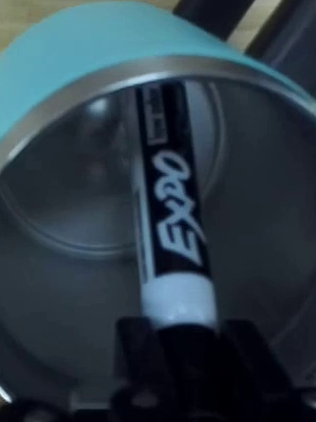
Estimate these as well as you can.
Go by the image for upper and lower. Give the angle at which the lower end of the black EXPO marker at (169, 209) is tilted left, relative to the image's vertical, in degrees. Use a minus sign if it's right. -5
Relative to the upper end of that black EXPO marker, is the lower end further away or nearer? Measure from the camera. nearer
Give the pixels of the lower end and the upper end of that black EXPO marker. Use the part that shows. (180, 331) and (157, 83)
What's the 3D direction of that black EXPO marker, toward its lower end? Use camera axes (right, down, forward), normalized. x=0.07, y=0.81, z=-0.59
